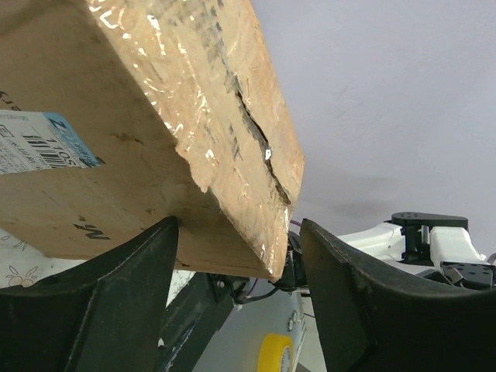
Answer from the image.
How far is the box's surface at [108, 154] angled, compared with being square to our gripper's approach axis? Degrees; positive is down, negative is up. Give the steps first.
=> Normal (right, down, forward): x=-0.24, y=0.77, z=-0.59
Fingers: x=-0.01, y=-0.76, z=0.65
Result: 3
